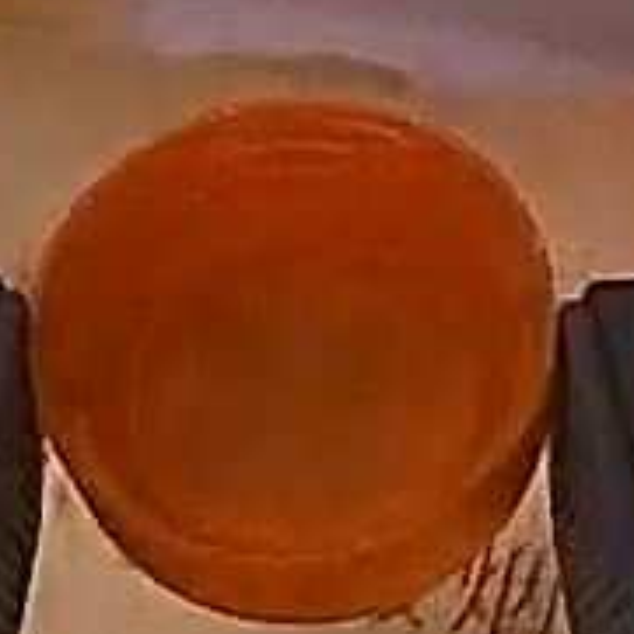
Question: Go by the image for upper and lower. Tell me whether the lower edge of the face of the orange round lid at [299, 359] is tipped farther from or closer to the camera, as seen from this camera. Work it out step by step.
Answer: Normal (right, down, forward): (-0.14, -0.39, -0.91)
Result: closer to the camera

